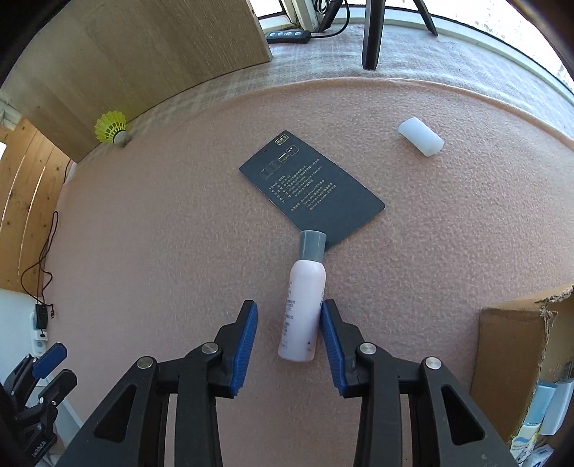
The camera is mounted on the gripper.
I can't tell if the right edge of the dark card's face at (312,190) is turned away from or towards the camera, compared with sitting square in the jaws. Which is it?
towards
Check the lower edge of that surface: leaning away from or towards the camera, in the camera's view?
towards
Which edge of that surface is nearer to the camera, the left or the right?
right
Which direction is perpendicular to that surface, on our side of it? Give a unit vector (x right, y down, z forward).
(-0.28, -0.27, -0.92)
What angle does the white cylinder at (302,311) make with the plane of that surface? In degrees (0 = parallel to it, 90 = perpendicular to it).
2 degrees
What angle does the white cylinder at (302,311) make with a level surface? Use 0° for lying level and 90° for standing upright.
2 degrees
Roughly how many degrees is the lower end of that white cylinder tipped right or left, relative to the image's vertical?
9 degrees left
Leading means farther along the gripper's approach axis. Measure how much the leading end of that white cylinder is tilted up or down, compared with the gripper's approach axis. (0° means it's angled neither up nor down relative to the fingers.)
68 degrees up
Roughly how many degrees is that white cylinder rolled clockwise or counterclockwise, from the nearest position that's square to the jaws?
9 degrees clockwise
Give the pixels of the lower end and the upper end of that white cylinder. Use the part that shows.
(294,361) and (310,260)
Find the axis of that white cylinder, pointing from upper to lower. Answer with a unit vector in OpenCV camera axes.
(-0.14, 0.97, -0.20)
